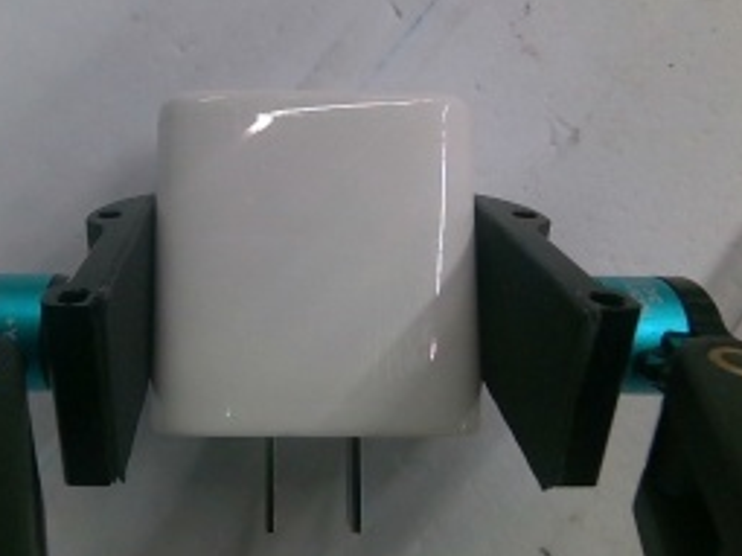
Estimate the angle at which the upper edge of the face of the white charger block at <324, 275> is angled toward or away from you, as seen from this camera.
away by 1 degree
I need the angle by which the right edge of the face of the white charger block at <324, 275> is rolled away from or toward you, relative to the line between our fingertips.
toward by 1 degree
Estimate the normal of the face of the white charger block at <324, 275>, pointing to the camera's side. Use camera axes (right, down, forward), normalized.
[0.16, -0.02, -0.99]
